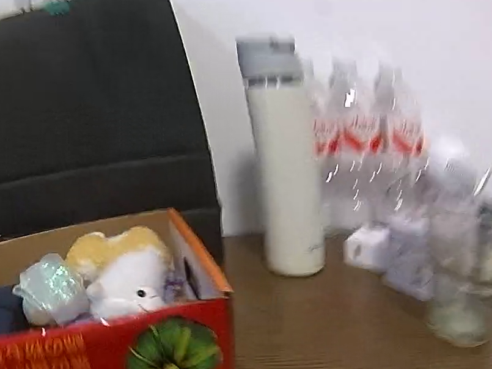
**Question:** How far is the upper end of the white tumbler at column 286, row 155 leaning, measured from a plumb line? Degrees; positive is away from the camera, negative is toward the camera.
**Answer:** 1

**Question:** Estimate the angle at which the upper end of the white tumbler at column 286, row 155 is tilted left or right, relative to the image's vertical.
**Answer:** Left by 8°.

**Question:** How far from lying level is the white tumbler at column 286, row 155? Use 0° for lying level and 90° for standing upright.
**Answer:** 89°.

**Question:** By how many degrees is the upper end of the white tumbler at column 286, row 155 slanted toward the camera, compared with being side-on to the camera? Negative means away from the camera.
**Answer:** 8

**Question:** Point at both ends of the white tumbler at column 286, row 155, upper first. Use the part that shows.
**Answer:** column 261, row 37 and column 296, row 276

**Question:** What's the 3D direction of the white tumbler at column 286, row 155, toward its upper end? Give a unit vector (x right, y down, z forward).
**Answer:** x=-0.10, y=-0.98, z=-0.18

